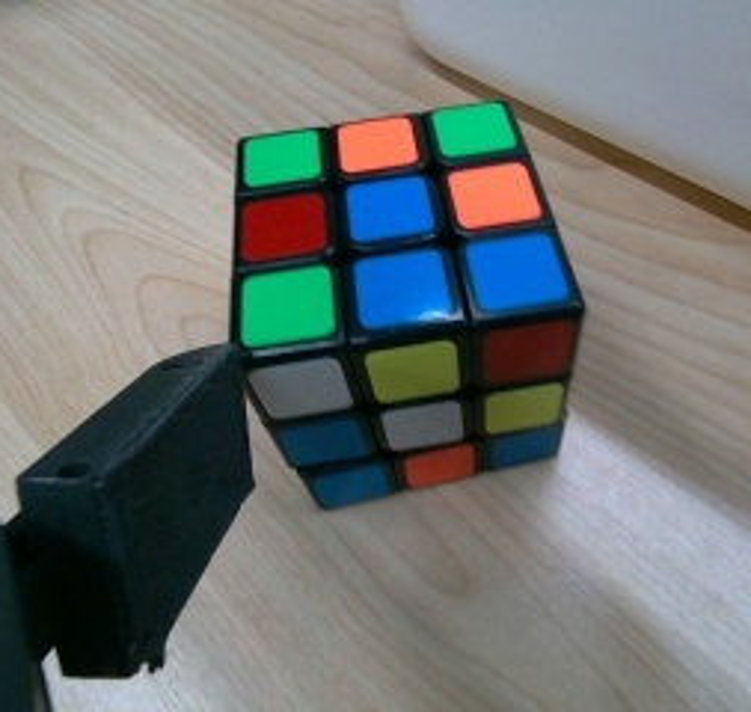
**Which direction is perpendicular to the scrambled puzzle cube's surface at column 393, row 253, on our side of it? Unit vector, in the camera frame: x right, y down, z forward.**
[-0.17, -0.55, -0.82]

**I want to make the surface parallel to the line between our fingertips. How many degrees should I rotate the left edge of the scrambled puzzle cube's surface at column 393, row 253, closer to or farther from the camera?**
turn it 4° closer to the camera

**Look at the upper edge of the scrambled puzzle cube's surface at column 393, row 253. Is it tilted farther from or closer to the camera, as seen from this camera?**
farther

